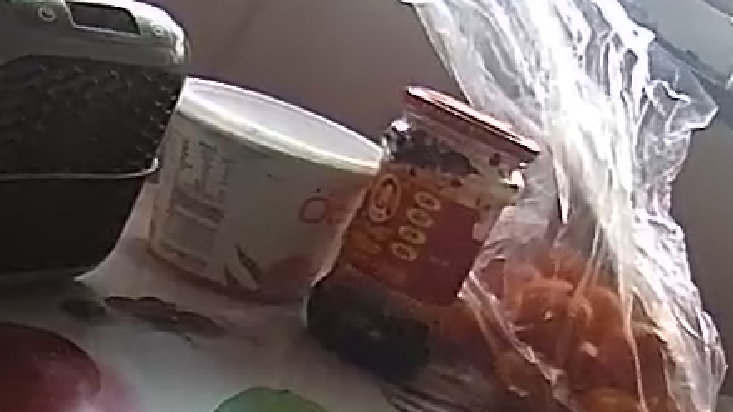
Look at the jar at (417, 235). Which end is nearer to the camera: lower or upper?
Upper.

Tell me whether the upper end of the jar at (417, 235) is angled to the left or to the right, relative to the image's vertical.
Right.

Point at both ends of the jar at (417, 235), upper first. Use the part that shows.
(477, 108) and (357, 364)

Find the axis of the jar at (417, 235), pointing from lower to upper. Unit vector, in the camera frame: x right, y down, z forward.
x=0.38, y=-0.90, z=-0.22

